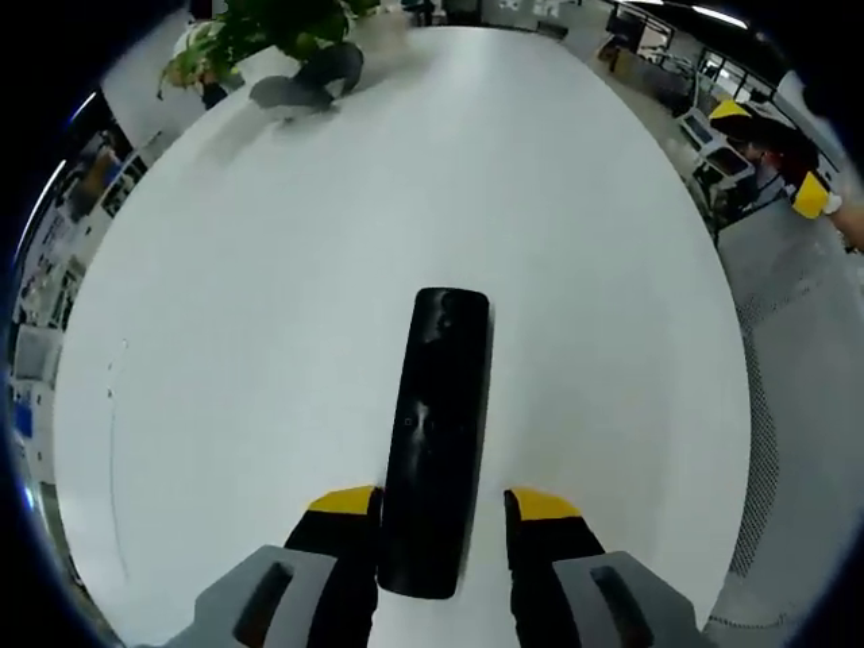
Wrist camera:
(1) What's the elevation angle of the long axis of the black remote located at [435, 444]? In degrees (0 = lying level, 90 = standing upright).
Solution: 7°
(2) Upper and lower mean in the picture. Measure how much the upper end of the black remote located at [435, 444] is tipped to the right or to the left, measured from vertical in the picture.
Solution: 6° right
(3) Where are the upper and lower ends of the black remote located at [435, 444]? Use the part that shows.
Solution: [452, 288] and [418, 597]
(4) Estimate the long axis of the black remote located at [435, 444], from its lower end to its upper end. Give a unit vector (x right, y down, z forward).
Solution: (0.12, -0.86, 0.49)
